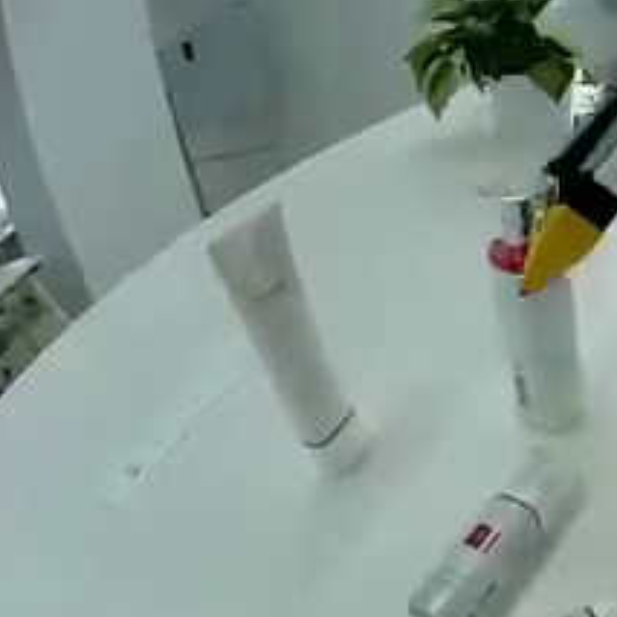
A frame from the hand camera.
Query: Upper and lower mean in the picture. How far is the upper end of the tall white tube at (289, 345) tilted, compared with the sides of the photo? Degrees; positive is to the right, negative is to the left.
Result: -24
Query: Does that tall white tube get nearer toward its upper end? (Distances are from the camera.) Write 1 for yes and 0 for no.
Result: 1
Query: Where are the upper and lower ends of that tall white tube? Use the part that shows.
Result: (239, 220) and (348, 467)
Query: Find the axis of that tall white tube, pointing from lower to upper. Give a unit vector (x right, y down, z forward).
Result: [-0.38, -0.85, -0.37]
